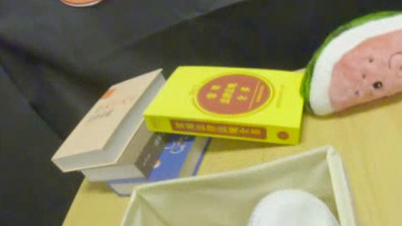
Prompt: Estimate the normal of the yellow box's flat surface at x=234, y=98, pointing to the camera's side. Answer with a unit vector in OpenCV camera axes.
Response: x=-0.18, y=-0.74, z=-0.64

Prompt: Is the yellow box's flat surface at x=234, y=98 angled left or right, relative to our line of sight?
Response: left

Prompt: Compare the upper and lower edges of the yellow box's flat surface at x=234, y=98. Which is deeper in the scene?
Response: upper

